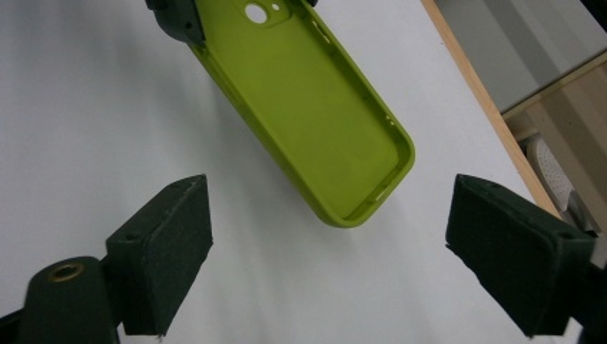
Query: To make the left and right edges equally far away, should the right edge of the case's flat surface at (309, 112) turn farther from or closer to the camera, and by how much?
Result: turn it 27° closer to the camera
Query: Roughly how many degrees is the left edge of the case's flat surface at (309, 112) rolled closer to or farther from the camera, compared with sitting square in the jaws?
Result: 23° closer
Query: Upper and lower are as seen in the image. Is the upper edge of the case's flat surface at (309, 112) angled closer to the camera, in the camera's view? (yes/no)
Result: no
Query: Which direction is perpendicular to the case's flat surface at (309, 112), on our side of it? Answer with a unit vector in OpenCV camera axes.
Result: [0.41, -0.24, -0.88]
